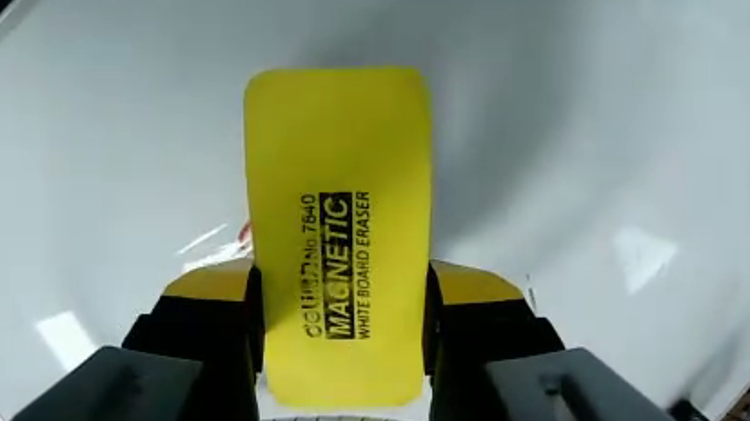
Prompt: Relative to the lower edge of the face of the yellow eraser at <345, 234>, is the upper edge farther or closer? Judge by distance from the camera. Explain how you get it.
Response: Normal (right, down, forward): (0.07, 0.24, -0.97)
Result: closer

